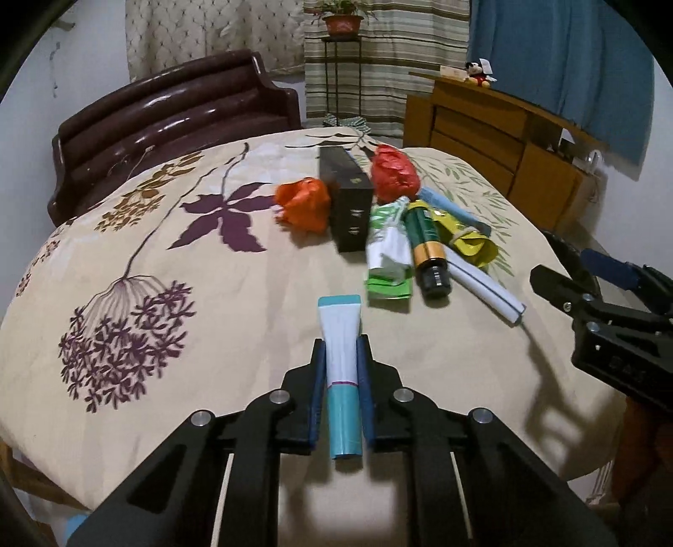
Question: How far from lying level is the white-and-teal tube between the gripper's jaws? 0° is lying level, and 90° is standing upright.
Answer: 7 degrees

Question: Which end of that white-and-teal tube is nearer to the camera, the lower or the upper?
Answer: The lower end

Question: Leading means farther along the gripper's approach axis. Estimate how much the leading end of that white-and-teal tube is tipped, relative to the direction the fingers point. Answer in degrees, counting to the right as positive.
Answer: -2

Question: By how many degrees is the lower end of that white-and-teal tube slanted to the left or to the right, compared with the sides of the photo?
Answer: To the right by 3 degrees

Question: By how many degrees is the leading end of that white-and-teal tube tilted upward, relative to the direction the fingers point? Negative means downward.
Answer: 27

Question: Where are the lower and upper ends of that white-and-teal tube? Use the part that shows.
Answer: 345,458 and 338,295

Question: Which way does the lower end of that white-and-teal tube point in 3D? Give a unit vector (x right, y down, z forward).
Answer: x=0.02, y=0.64, z=-0.77

